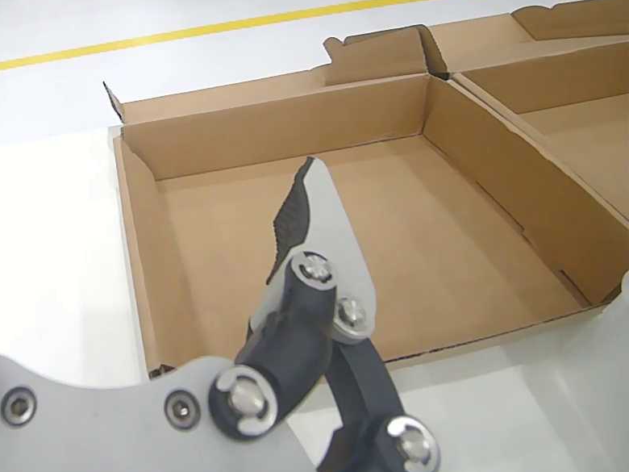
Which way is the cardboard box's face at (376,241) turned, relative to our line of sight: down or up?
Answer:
up
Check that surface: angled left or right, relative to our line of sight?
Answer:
right
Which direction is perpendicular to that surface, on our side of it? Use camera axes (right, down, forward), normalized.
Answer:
[0.19, -0.60, -0.78]
